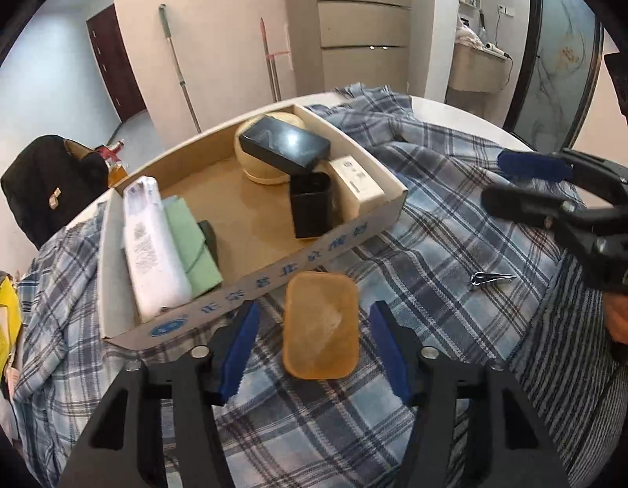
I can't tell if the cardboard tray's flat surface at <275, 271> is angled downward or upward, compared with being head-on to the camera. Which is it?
Downward

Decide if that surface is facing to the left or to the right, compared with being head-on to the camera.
To the right

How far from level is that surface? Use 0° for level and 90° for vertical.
86 deg

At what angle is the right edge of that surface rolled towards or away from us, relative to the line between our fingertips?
30 deg away from us

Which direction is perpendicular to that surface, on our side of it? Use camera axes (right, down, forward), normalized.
x=0.50, y=0.73, z=-0.46

